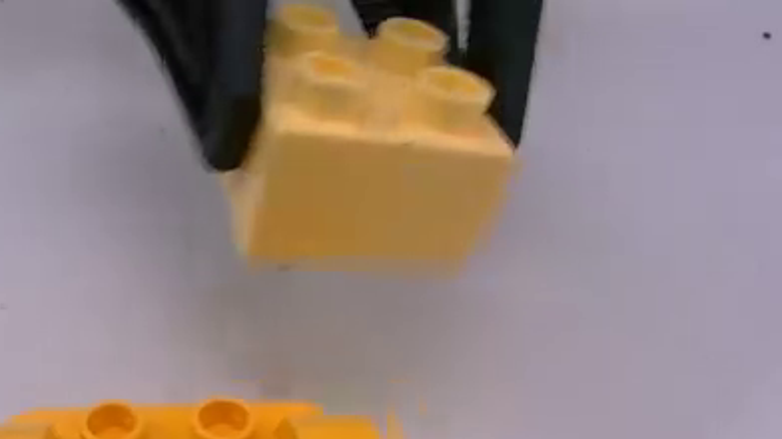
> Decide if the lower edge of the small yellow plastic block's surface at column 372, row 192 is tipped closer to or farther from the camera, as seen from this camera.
Farther.
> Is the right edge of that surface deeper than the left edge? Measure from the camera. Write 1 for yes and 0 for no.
1
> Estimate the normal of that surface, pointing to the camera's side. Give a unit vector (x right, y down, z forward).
[0.28, 0.49, -0.83]
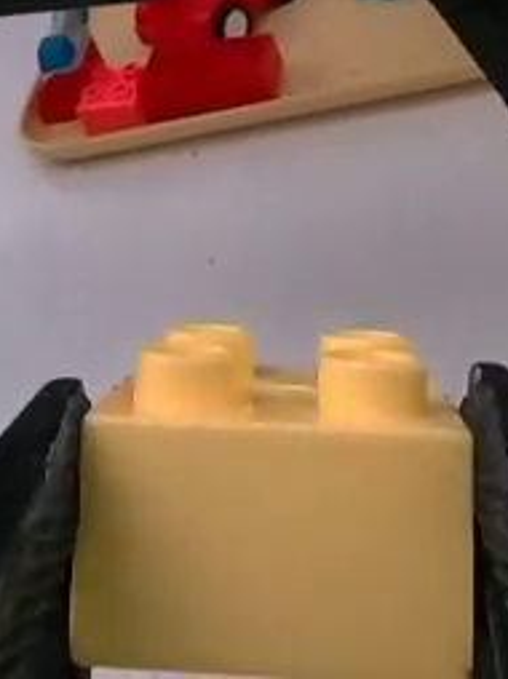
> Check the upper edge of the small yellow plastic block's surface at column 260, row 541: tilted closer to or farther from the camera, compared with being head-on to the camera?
Closer.
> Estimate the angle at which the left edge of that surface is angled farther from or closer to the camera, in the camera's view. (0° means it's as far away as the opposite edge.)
Farther by 2 deg.
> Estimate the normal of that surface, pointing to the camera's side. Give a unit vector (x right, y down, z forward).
[-0.04, 0.11, -0.99]
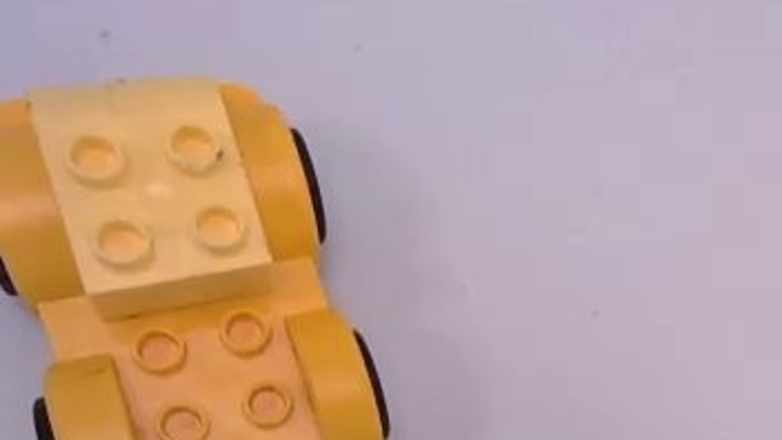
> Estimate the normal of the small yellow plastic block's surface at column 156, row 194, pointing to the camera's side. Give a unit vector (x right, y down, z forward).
[0.16, -0.34, -0.93]
